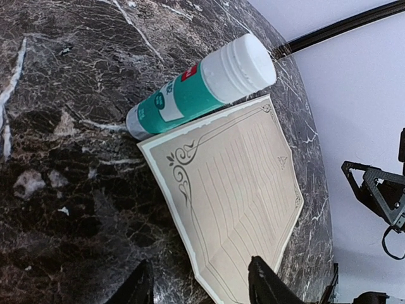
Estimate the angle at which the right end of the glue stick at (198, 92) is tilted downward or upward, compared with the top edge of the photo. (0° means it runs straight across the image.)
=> 28° upward.
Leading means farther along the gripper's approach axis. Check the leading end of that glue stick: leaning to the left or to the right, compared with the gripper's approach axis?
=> To the left.
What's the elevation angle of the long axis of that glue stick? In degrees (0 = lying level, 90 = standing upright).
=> 89°.
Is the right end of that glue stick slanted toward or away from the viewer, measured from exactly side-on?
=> Toward the viewer.
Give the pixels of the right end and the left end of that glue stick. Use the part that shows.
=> (270, 56) and (129, 131)
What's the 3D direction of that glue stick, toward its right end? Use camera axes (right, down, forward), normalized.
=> [0.73, -0.21, -0.65]
